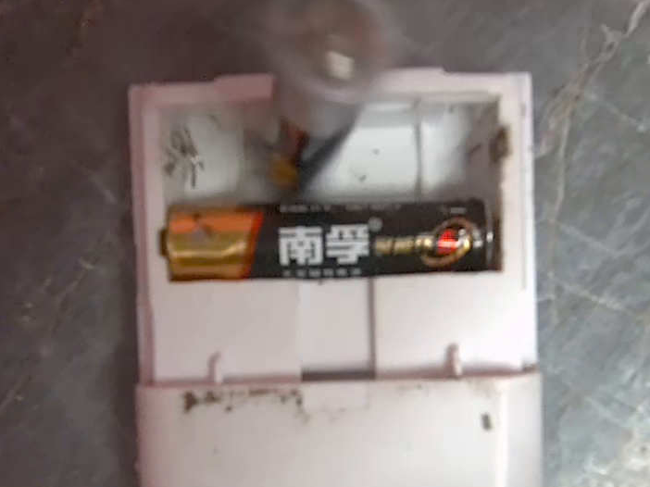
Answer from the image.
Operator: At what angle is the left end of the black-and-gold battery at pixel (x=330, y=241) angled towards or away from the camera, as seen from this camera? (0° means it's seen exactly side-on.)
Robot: away by 2°
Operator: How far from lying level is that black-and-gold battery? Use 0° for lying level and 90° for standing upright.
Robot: 0°
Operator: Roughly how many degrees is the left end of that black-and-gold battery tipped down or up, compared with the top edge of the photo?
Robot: down by 2°
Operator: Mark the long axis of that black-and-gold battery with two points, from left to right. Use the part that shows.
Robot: (x=161, y=246) and (x=497, y=237)
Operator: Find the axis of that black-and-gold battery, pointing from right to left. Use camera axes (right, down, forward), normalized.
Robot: (-1.00, 0.03, 0.04)
